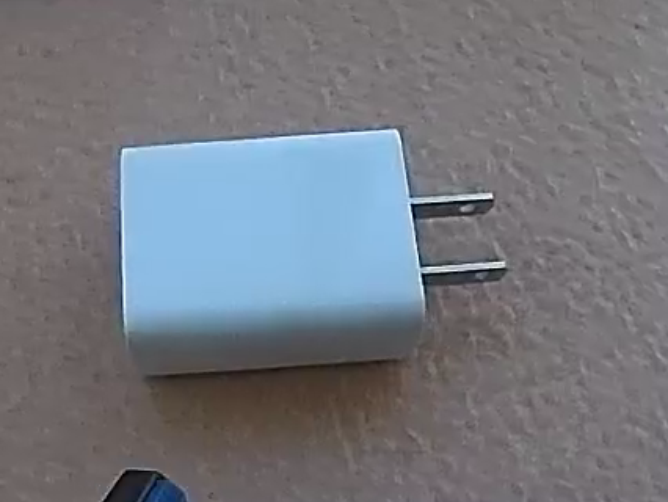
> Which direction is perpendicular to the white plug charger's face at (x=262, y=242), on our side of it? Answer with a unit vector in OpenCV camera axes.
[0.07, -0.38, -0.92]
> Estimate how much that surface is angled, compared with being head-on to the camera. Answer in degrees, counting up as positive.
23
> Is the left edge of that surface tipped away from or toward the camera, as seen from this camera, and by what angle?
0 degrees
